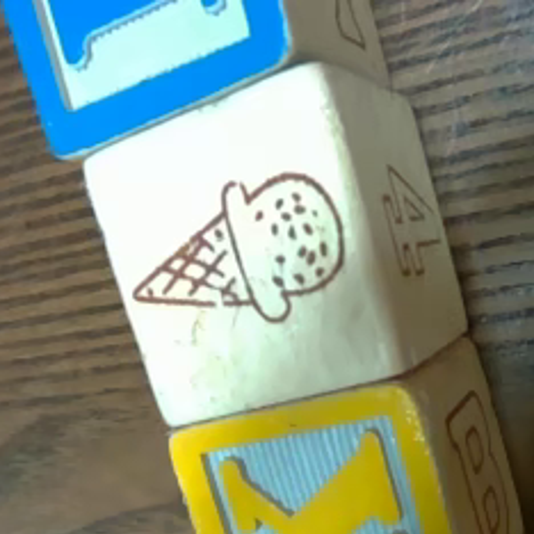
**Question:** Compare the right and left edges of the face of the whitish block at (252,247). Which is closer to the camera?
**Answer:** The right edge.

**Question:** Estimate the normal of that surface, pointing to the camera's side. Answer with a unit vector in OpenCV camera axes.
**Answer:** (-0.42, 0.02, -0.91)

